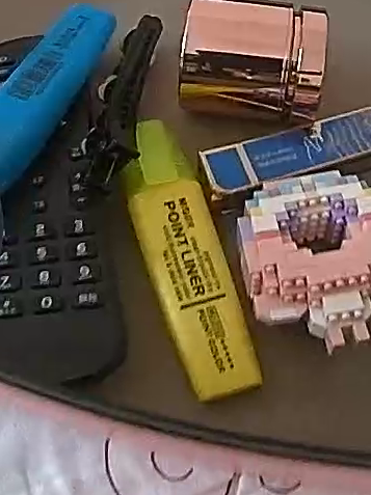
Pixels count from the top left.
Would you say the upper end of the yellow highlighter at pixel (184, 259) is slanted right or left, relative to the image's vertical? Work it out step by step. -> Ends: upper (141, 121); lower (231, 395)
Result: Left
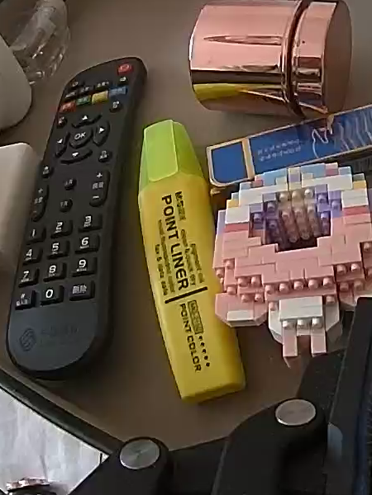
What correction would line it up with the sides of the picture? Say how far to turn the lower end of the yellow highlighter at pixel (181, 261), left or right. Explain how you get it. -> Ends: lower (213, 398); upper (162, 120)
Result: Turn it left by 10°
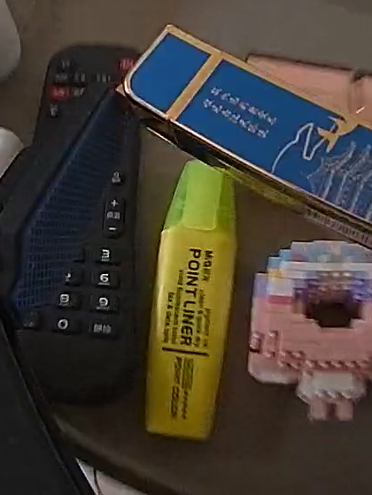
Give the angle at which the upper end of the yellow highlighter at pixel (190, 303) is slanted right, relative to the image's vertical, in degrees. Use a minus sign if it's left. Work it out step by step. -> Ends: upper (207, 163); lower (177, 439)
Result: 6
